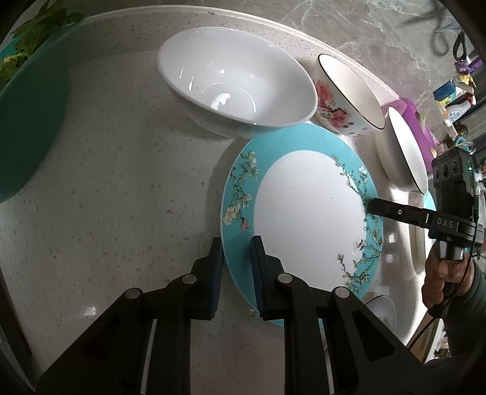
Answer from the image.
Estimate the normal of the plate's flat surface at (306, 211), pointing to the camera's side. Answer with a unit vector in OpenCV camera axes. [0.33, -0.28, -0.90]
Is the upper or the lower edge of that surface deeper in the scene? the upper edge
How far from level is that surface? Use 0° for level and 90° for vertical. 1°
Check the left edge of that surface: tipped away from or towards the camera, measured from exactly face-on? towards the camera
